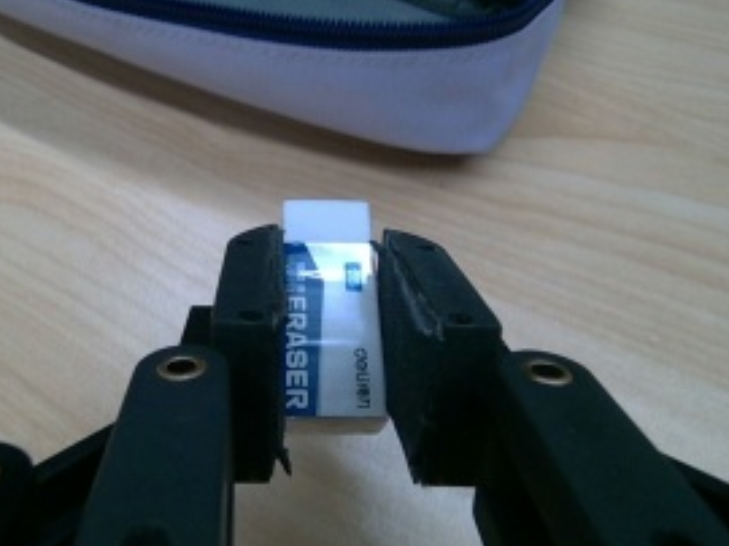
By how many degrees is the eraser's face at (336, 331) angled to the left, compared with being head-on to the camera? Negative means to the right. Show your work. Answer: Normal (right, down, forward): x=0.13, y=-0.50, z=-0.85
Result: -6
